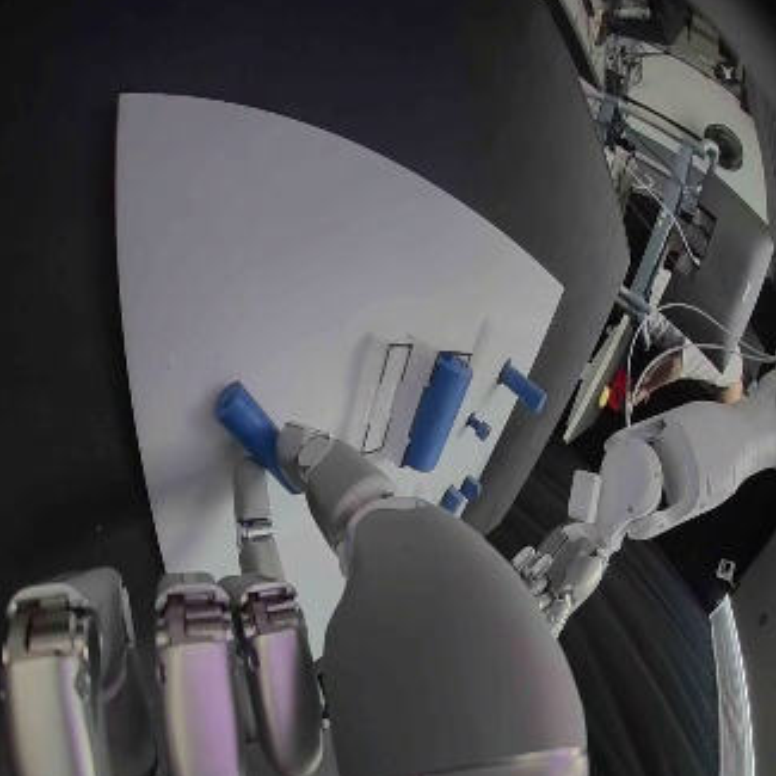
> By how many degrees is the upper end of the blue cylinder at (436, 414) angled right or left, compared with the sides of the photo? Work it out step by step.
Ends: upper (457, 357); lower (415, 471)
Result: 21° right.
